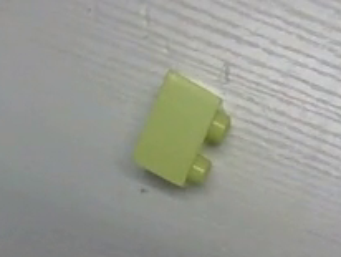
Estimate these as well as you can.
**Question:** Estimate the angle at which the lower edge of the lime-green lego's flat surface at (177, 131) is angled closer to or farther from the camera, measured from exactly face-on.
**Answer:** closer by 4 degrees

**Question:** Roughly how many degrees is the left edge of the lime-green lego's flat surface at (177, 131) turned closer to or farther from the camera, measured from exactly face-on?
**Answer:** farther by 7 degrees

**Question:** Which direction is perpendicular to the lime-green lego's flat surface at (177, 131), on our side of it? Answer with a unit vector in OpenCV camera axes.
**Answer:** x=-0.13, y=-0.08, z=-0.99

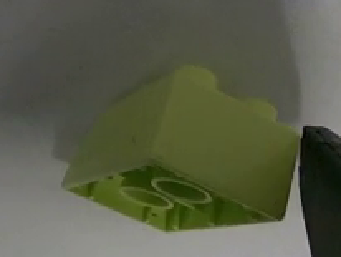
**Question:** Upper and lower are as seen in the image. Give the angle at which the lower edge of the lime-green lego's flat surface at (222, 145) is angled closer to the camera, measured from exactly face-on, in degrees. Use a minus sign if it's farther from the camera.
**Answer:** 9

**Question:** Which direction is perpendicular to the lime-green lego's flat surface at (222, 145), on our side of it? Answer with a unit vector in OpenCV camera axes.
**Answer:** x=0.42, y=-0.15, z=-0.90

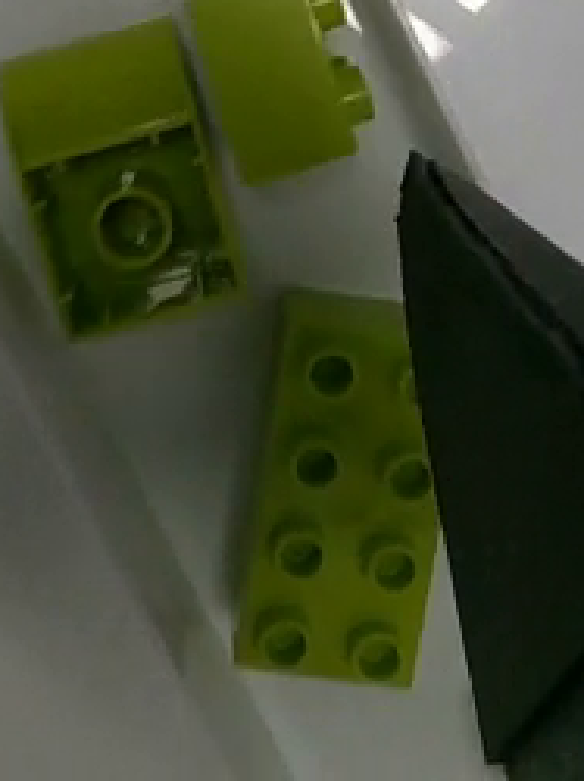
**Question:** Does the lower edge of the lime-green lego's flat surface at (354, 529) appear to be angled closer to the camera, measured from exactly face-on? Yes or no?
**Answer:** no

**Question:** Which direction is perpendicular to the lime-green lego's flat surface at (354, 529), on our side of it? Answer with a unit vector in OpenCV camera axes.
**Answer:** x=0.04, y=0.33, z=-0.94

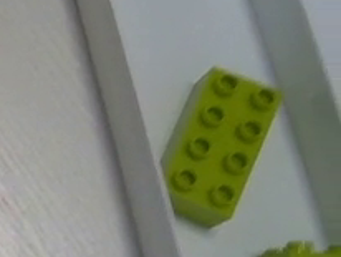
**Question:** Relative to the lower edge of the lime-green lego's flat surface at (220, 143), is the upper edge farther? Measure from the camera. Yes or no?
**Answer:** yes

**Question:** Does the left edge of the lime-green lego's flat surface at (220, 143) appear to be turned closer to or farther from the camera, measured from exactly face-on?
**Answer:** closer

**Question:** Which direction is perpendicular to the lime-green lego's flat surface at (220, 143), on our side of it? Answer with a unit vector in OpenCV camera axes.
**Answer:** x=0.34, y=-0.35, z=-0.87

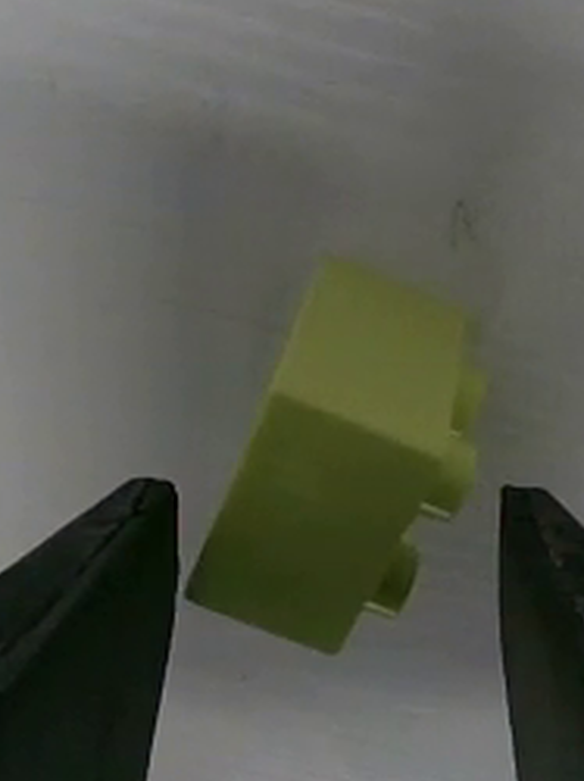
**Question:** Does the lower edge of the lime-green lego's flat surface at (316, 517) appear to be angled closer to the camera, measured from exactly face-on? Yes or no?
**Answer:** no

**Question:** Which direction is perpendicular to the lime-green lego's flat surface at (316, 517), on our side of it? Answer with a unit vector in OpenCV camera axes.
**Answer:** x=-0.17, y=0.48, z=-0.86

